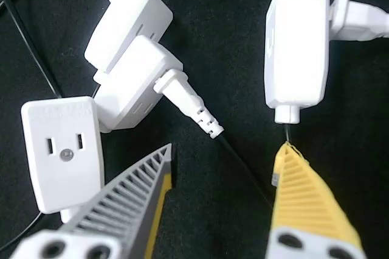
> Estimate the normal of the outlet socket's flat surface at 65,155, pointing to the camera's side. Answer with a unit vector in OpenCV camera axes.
[0.40, 0.03, -0.91]
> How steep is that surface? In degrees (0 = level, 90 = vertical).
42 degrees
